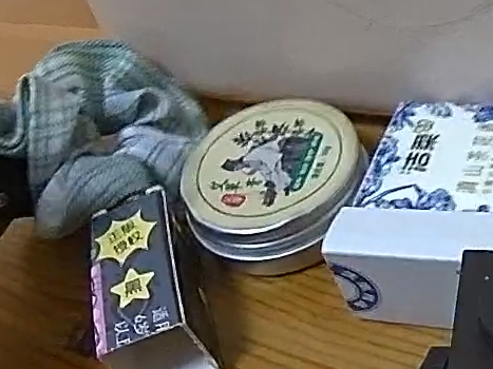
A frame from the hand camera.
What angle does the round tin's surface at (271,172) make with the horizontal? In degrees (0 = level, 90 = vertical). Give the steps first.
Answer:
Normal (right, down, forward): [-0.29, -0.70, -0.66]
Up: [-0.30, -0.71, -0.63]
Result: 2 deg
